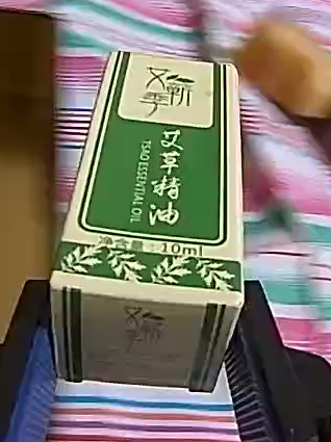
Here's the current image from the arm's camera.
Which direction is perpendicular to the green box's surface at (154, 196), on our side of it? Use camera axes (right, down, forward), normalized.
(0.10, -0.60, -0.79)
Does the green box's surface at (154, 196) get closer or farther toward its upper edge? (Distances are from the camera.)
farther
